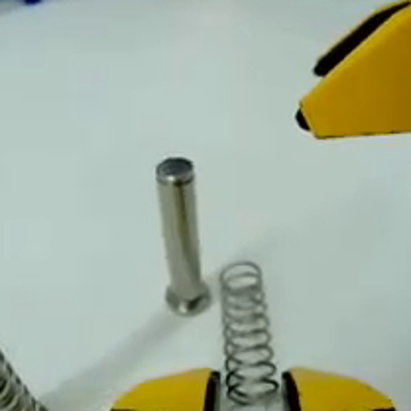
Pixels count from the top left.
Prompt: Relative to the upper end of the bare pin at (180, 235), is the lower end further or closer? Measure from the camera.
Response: Further.

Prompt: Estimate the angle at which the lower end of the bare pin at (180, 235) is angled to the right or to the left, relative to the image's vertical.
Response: 6° right.

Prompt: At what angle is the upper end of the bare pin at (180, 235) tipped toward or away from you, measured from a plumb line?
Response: 2° toward.

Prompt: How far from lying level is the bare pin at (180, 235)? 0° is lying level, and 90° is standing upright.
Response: 88°.

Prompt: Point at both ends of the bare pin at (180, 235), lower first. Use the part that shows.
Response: (189, 313) and (173, 157)

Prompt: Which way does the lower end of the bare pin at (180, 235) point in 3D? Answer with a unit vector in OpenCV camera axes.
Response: [0.03, 0.79, 0.61]

